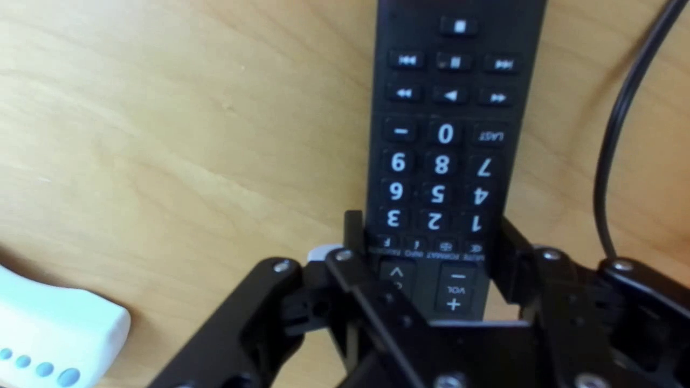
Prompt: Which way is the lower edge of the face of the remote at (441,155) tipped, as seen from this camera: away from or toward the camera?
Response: away from the camera

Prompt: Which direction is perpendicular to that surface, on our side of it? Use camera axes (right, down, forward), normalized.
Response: [-0.07, 0.35, -0.93]

